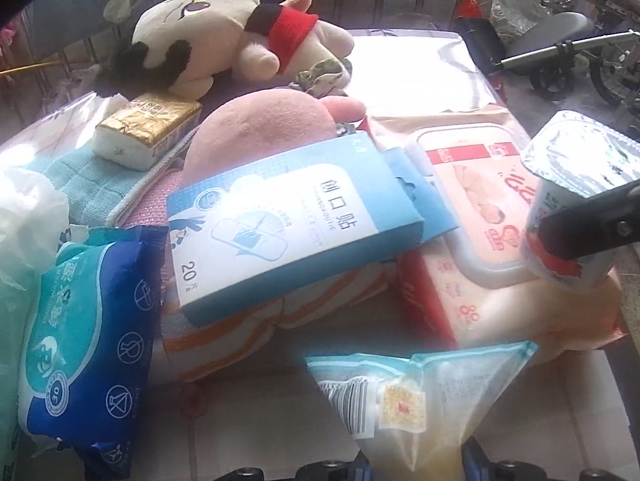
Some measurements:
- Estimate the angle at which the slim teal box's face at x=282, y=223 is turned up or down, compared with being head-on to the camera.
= 38 deg up
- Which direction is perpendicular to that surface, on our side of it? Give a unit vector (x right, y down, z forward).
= [-0.10, -0.57, -0.82]
